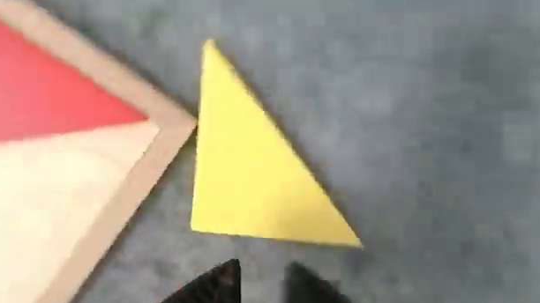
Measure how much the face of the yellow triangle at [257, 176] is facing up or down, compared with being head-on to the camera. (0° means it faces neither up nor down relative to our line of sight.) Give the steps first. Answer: Normal (right, down, forward): [0.16, 0.16, -0.97]
Result: Down by 13°
